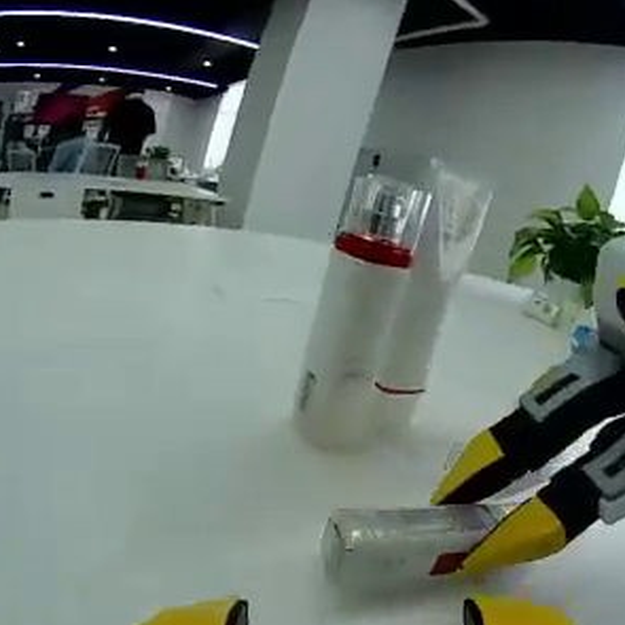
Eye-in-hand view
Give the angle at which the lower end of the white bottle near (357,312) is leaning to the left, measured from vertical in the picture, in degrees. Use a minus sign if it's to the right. 16
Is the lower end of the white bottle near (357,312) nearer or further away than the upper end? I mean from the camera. further away
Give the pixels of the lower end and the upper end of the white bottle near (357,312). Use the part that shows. (320,447) and (394,178)
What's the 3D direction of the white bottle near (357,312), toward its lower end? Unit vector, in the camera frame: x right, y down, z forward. x=-0.23, y=0.95, z=0.20
